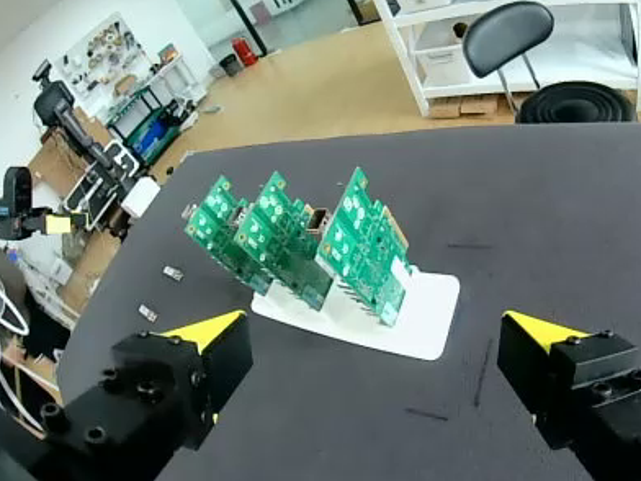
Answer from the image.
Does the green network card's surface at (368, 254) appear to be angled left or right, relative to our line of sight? right
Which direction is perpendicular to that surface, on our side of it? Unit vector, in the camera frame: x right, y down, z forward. (0.77, 0.07, -0.63)
